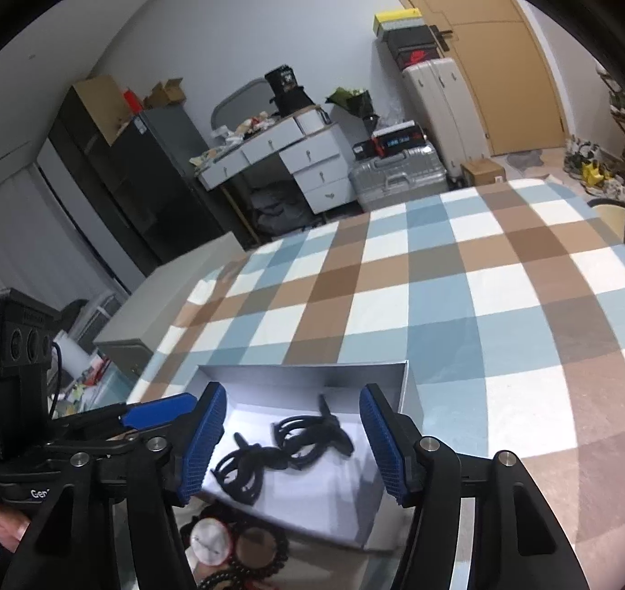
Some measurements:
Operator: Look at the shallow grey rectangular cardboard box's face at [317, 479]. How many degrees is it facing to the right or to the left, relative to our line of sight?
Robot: 25° to the left.
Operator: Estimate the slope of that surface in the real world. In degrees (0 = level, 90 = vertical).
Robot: 1°.
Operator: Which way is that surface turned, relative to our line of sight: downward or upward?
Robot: Upward.
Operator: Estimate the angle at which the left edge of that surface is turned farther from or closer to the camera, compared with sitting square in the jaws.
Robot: 28° farther from the camera.
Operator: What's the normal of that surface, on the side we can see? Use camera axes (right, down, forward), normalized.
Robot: (-0.44, -0.74, -0.51)
